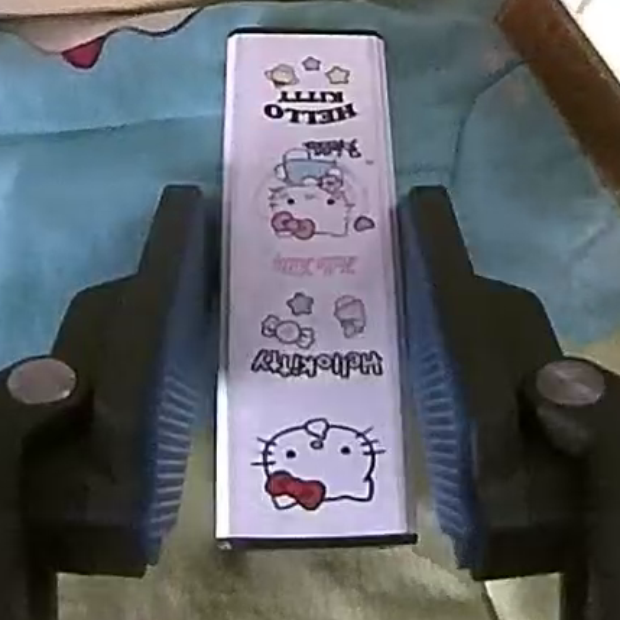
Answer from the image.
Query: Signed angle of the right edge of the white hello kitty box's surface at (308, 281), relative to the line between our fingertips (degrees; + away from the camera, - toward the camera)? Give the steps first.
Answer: Normal (right, down, forward): (0.15, -0.25, -0.96)
Line between the fingertips: (1.00, 0.00, 0.02)
Result: 7
